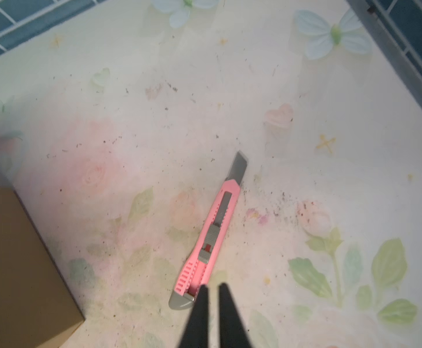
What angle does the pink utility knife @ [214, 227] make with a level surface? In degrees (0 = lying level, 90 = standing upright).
3 degrees.
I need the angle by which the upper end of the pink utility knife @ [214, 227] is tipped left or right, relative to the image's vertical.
Right by 23 degrees.
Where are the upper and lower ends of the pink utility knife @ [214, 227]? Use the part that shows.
[245, 154] and [179, 312]
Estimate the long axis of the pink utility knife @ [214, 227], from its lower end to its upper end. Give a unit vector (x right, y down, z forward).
(0.42, -0.88, 0.22)
